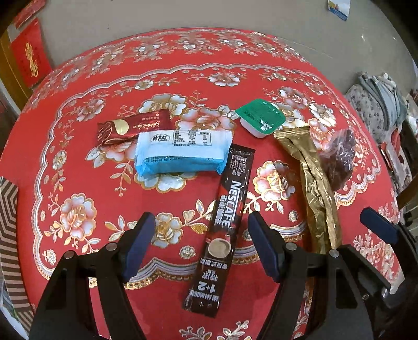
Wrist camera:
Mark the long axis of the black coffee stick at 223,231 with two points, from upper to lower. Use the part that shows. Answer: 242,145 and 197,314
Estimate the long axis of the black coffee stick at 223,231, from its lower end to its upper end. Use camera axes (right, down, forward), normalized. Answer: [0.26, -0.85, 0.45]
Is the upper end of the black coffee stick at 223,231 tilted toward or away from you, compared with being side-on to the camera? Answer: away
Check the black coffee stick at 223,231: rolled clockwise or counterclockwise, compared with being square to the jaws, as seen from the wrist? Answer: CW
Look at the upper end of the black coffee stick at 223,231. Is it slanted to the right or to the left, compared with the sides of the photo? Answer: right
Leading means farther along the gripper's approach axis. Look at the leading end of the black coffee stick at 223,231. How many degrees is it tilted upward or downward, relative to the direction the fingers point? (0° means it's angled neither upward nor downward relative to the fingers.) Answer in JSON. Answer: {"direction": "up", "degrees": 48}
